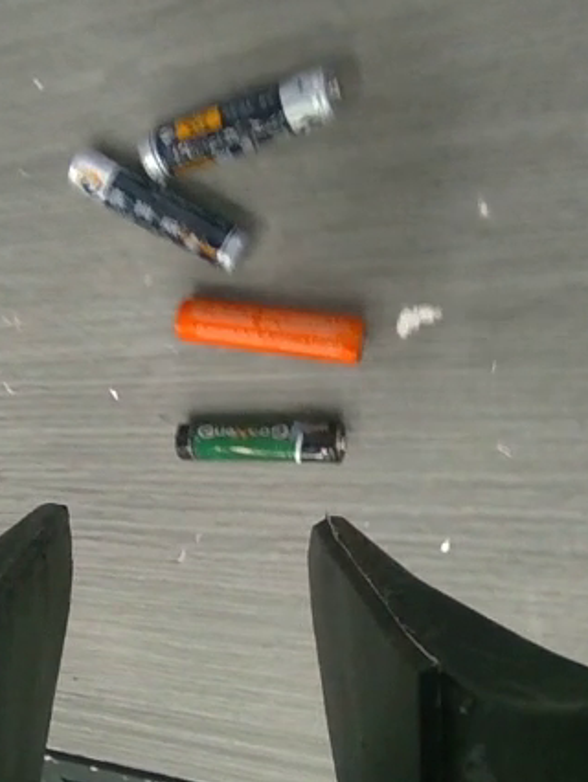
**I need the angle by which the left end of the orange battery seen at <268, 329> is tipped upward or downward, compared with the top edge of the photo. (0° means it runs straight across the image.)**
up by 7°

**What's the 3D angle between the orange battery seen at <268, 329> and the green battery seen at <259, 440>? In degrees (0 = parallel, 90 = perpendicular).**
10°

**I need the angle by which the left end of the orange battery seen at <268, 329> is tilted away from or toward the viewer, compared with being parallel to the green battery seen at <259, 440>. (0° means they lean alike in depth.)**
toward by 5°

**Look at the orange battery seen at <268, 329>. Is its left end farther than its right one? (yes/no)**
yes

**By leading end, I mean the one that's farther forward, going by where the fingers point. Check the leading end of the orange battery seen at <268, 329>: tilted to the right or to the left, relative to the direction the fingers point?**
left

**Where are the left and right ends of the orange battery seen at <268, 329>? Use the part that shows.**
<175, 319> and <363, 340>

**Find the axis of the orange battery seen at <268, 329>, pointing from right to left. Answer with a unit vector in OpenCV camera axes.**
[-0.97, -0.14, 0.22]

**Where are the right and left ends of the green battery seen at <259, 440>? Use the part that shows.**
<344, 441> and <175, 440>

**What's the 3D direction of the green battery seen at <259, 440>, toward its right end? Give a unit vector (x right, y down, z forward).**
[0.95, -0.01, -0.31]

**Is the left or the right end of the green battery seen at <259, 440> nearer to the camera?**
right

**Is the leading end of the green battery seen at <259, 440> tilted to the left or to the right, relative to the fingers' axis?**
left

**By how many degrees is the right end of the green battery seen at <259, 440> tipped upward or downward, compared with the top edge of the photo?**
down by 1°

